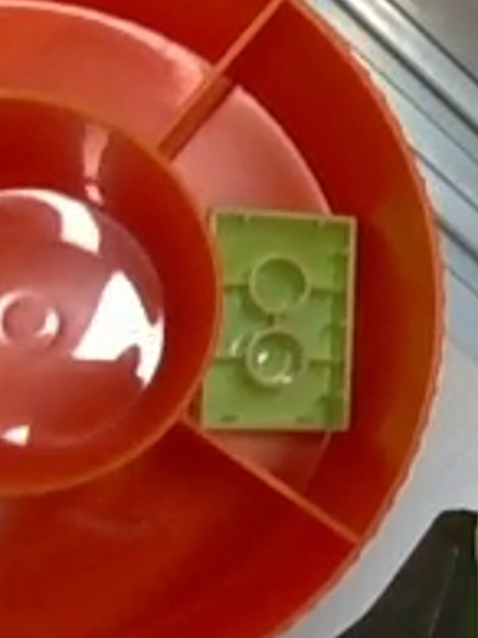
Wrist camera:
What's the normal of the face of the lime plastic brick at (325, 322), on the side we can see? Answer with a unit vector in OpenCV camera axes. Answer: x=0.11, y=-0.08, z=-0.99
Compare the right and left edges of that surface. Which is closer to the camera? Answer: The left edge
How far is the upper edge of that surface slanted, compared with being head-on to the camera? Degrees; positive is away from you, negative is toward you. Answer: 4
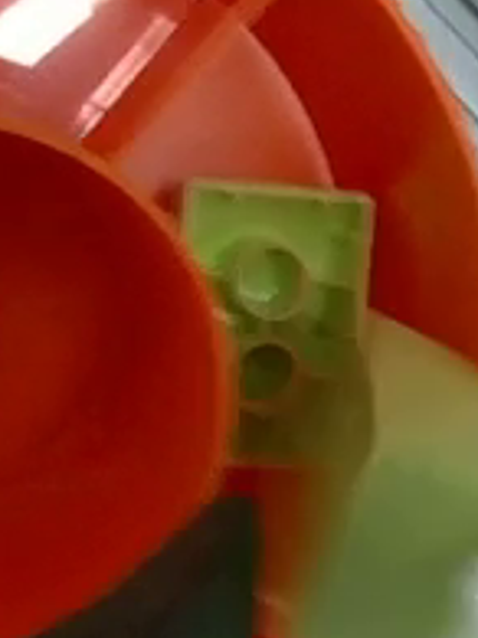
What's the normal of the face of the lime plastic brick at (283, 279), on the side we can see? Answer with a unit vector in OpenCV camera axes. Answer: x=0.00, y=-0.07, z=-1.00
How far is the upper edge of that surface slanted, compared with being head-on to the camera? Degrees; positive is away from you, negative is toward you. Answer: 6
